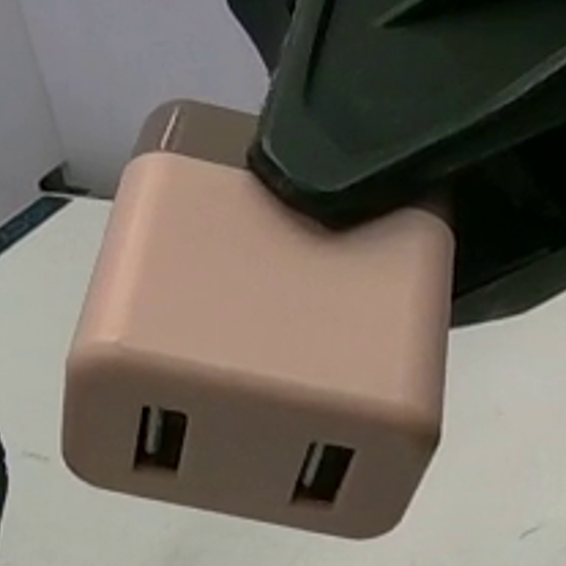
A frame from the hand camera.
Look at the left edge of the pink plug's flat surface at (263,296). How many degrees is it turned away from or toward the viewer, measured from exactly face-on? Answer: 10 degrees toward.
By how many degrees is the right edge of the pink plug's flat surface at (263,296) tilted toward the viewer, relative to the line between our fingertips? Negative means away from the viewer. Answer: -12
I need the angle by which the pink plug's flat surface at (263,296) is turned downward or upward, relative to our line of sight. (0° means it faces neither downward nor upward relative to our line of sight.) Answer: 36 degrees up.
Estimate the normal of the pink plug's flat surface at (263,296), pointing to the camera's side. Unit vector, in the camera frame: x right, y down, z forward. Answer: (0.16, -0.59, -0.79)
